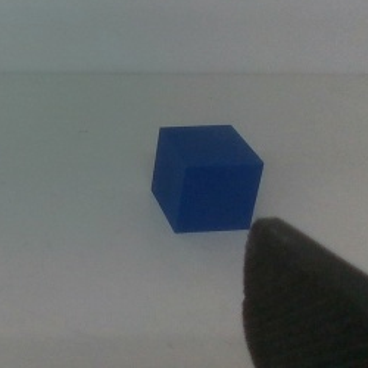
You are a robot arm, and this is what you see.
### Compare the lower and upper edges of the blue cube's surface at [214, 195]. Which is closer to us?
upper

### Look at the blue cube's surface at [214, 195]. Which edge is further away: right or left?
right

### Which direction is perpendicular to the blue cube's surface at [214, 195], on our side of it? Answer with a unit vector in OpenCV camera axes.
(0.27, 0.60, -0.76)

